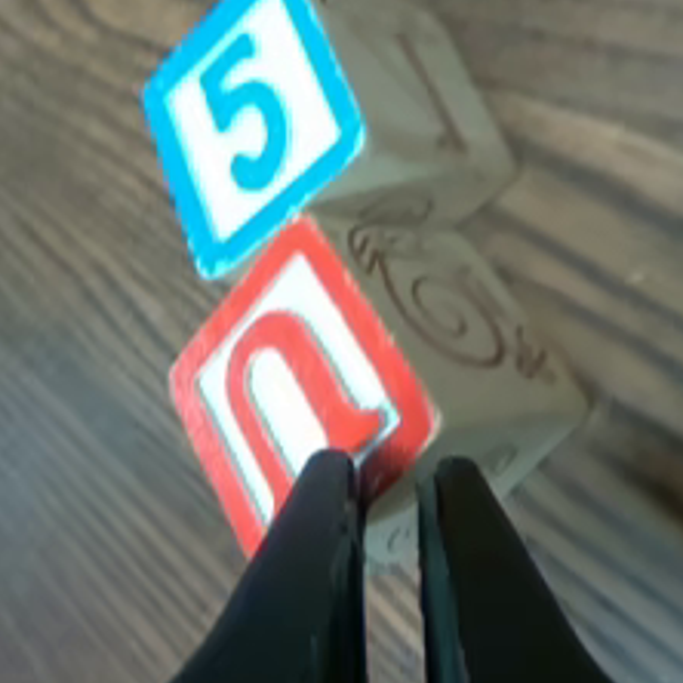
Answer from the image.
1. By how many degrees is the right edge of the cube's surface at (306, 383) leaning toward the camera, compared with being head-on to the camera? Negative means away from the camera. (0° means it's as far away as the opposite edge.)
41
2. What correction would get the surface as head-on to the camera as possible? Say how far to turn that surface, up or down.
Turn it 3 deg up.
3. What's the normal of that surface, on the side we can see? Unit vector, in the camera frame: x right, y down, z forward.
[-0.64, 0.01, -0.77]
